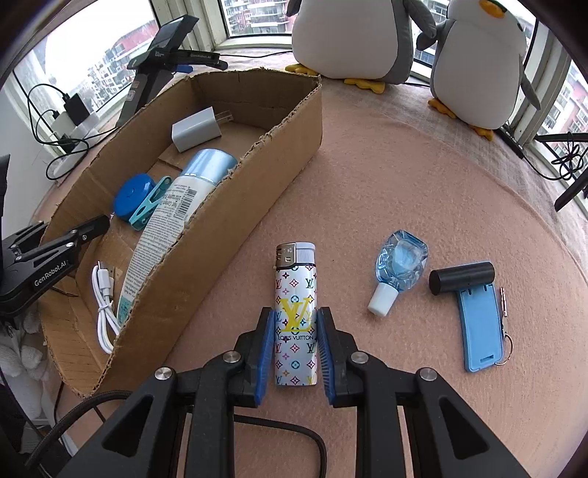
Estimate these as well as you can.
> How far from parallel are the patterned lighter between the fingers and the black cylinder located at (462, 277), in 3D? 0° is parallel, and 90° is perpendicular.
86 degrees
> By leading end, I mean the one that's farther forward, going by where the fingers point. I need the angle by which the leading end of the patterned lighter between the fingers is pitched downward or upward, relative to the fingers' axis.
62 degrees up
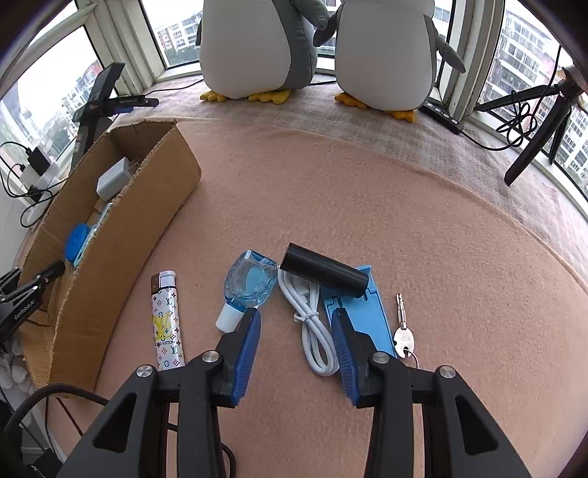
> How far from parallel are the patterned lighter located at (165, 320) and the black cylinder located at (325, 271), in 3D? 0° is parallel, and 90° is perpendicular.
62 degrees
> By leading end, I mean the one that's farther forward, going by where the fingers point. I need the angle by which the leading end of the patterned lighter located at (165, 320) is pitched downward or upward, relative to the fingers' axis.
50 degrees up
